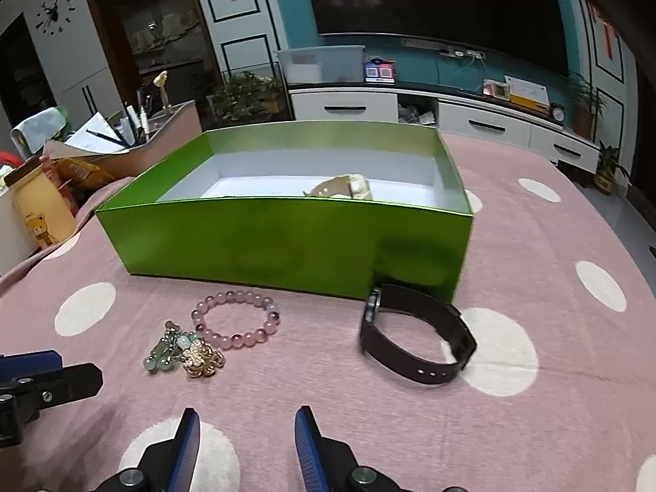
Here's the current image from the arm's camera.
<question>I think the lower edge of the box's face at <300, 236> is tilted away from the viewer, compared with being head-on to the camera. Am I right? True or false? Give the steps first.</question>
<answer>Normal (right, down, forward): [-0.21, 0.57, -0.79]
Result: true</answer>
